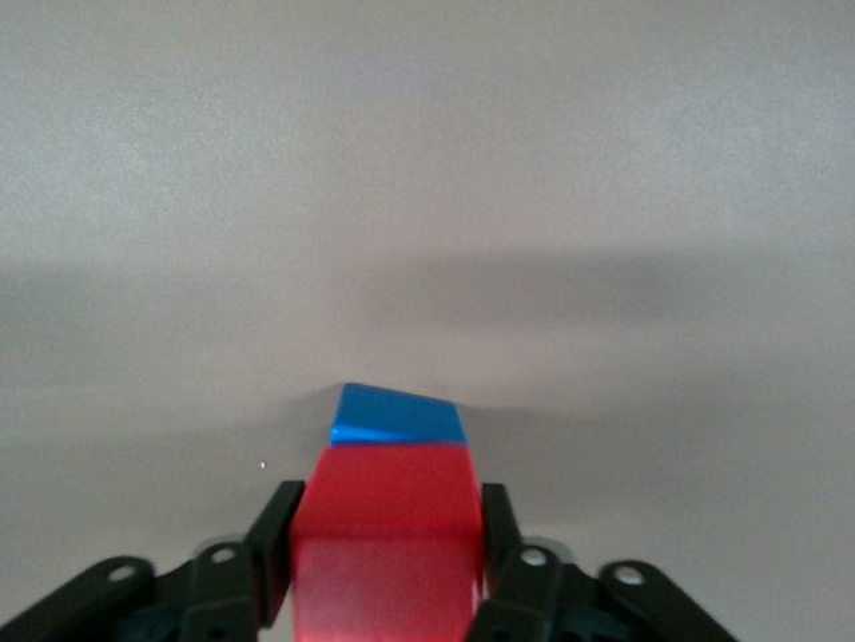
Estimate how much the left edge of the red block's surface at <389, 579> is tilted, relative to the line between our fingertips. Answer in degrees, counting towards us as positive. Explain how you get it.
Normal (right, down, forward): (0.08, 0.03, -1.00)
Line between the fingertips: (1.00, -0.01, 0.00)
Result: 5
